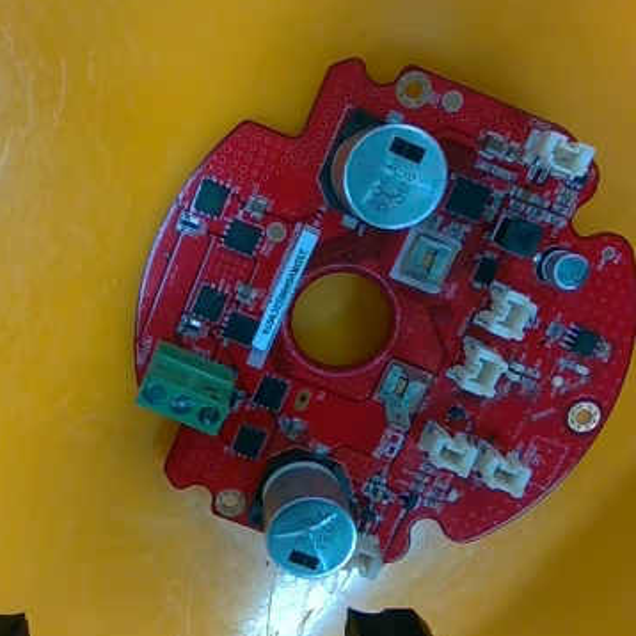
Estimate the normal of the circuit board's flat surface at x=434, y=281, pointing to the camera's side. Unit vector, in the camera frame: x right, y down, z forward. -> (0.11, 0.23, -0.97)
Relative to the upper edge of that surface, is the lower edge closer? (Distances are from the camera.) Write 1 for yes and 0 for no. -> 0
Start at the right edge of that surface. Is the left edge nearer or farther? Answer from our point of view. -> nearer
